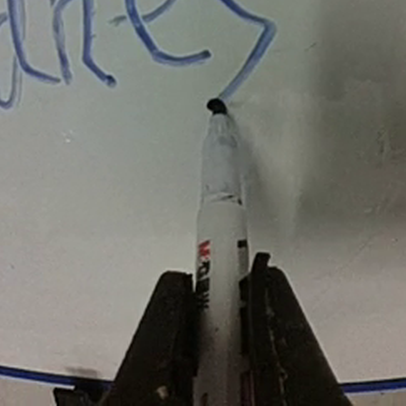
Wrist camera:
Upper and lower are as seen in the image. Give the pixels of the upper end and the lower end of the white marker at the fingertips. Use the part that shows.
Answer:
(221, 99) and (219, 405)
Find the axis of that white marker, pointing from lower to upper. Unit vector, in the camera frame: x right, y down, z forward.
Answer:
x=0.03, y=-0.54, z=0.84
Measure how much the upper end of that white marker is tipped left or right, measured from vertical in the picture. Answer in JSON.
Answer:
{"direction": "none", "degrees": 0}
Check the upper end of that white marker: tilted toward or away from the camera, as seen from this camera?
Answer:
away
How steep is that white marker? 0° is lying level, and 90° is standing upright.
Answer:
37°
